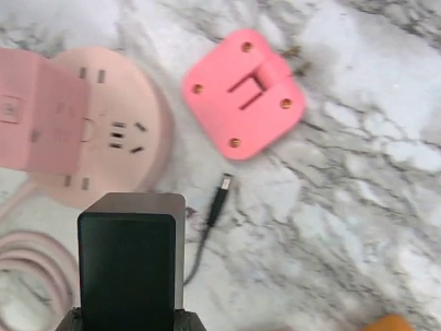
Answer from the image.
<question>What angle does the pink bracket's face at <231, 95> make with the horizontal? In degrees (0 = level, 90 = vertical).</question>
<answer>5 deg</answer>
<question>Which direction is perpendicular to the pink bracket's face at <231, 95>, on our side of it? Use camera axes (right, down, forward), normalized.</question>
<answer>[-0.20, -0.03, -0.98]</answer>
